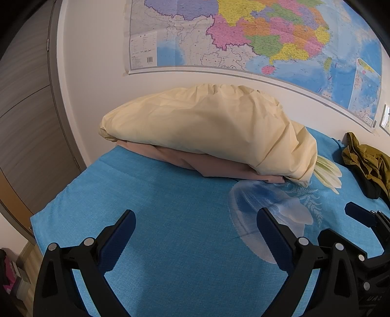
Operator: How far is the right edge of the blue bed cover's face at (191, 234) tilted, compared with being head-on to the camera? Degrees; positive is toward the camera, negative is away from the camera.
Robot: -1
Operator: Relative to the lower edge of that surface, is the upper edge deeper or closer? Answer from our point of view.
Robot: Deeper
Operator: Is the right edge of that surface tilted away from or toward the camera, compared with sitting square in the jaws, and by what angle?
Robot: 1° away
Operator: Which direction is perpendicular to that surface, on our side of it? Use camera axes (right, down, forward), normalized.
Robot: x=0.03, y=-0.79, z=-0.61
